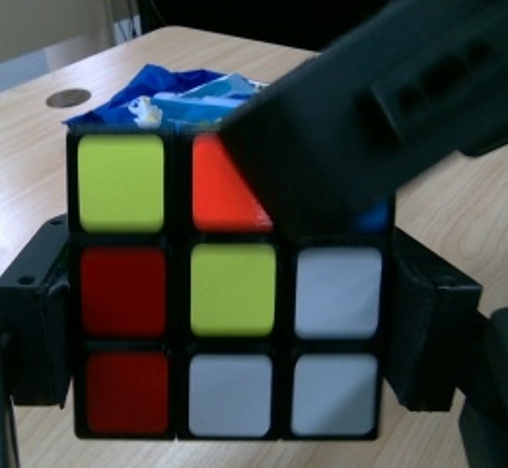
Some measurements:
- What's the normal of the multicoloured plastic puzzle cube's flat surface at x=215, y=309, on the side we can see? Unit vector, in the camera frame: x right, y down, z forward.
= [0.11, 0.17, -0.98]
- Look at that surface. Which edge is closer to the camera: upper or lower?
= Upper.
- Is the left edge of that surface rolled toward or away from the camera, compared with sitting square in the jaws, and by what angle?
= 5 deg away.
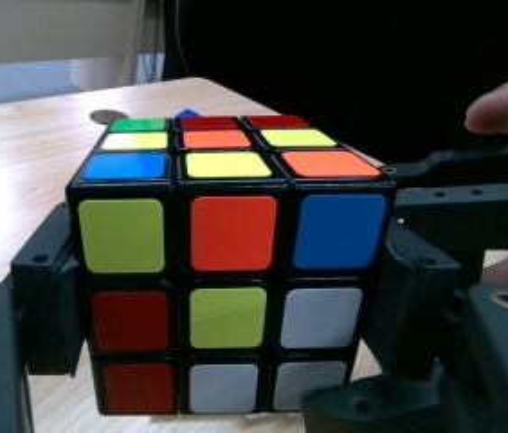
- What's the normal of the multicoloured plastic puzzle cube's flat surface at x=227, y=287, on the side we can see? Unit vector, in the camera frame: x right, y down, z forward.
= [0.11, 0.38, -0.92]
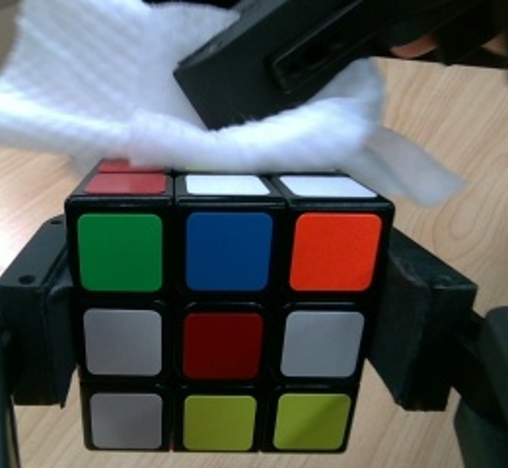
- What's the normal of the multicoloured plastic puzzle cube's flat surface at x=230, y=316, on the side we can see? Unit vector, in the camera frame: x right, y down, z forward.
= [0.16, 0.28, -0.95]
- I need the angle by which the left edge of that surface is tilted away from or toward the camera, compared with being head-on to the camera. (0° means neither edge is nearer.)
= 7 deg toward.
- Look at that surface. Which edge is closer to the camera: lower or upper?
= Upper.
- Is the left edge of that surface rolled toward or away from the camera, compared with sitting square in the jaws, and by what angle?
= 2 deg away.
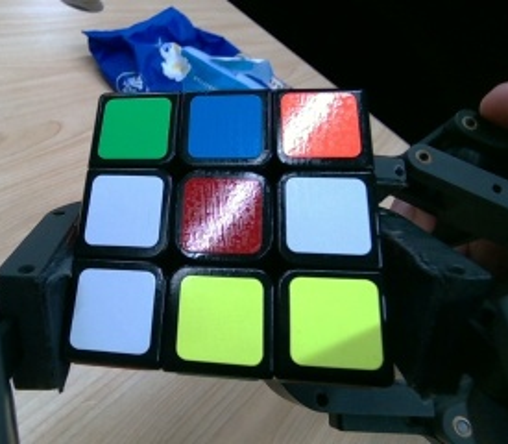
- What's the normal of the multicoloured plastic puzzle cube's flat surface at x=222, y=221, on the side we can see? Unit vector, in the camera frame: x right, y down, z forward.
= [0.05, -0.33, -0.94]
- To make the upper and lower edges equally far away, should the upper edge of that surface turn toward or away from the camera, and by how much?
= Turn it 19 deg toward the camera.
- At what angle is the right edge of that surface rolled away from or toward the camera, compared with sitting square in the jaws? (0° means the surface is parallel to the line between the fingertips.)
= 7 deg toward.
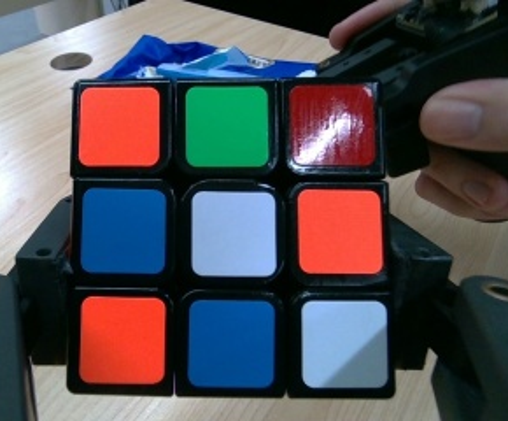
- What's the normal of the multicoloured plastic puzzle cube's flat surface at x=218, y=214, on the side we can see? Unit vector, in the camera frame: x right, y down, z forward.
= [0.14, 0.00, -0.99]
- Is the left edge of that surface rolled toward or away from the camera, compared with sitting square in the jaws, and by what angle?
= 4 deg away.
